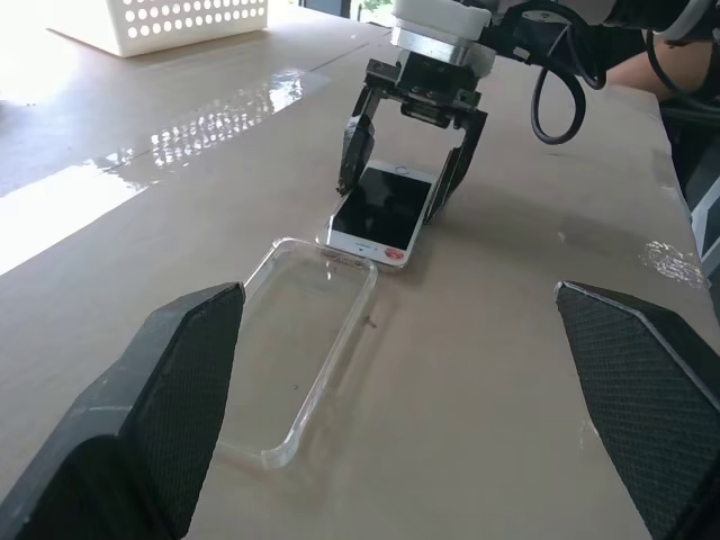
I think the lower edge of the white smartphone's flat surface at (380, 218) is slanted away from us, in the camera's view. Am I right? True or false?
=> false
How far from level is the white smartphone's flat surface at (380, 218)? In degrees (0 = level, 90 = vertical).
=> 3°
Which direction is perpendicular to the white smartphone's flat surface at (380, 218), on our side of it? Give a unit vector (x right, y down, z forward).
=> (0.08, -0.72, -0.69)
